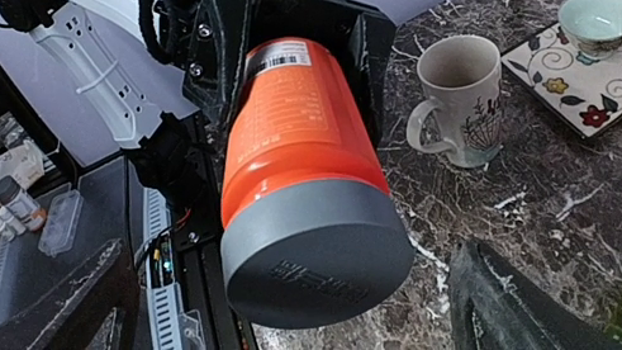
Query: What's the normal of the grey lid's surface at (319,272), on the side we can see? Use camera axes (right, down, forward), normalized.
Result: x=0.18, y=0.64, z=-0.75
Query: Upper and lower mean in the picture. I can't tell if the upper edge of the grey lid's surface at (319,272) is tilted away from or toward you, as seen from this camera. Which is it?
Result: Toward
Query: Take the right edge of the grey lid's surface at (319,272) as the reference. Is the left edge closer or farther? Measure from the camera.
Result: Closer
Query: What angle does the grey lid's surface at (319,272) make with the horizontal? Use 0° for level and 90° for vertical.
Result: 85°
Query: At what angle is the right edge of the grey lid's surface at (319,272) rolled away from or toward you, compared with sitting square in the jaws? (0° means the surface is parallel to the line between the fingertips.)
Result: 8° away
